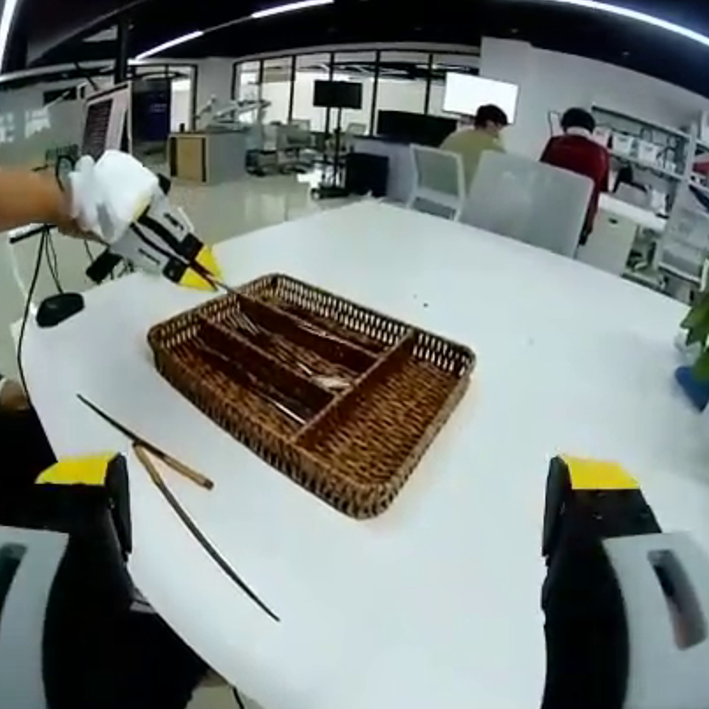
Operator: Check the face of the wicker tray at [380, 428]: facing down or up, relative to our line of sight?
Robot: Up.
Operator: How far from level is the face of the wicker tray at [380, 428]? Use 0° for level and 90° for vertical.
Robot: 5 degrees.
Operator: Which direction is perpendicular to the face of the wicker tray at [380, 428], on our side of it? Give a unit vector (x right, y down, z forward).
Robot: [0.10, -0.77, -0.63]
